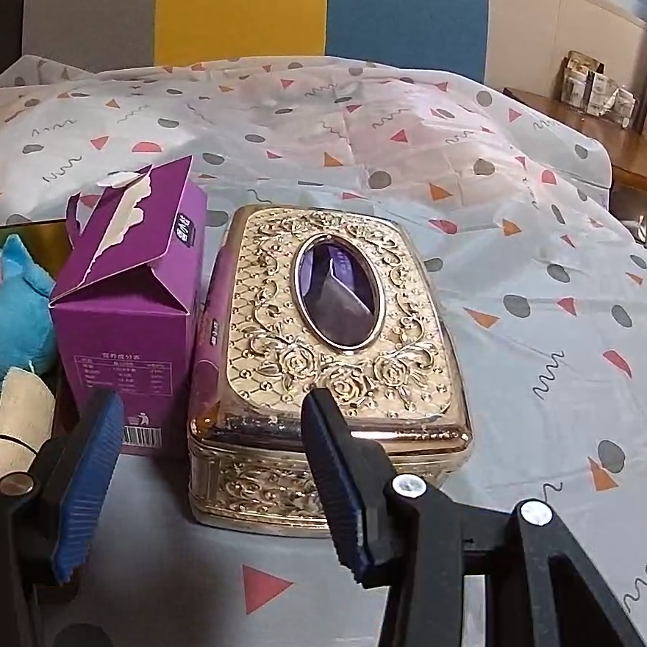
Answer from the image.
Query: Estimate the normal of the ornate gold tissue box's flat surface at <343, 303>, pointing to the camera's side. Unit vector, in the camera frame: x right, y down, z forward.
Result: (0.18, -0.71, -0.69)
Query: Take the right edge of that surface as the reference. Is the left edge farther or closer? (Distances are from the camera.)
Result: closer
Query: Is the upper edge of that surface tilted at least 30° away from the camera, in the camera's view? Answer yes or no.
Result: yes
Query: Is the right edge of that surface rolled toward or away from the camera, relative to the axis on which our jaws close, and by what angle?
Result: 1° away
